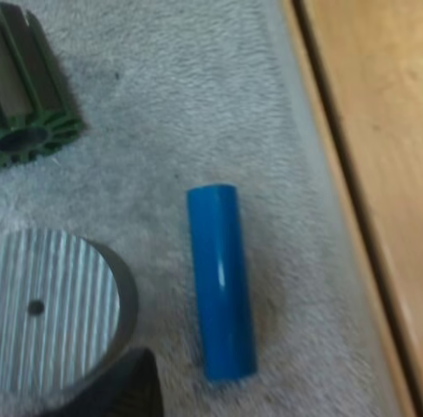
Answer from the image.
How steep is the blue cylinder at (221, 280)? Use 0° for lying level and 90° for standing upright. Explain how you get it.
Ends: upper (207, 185); lower (235, 379)
Axis, lower to upper (right, down, forward): (-0.14, -0.97, 0.20)
Up: (-0.07, -0.18, -0.98)
Result: 1 degree
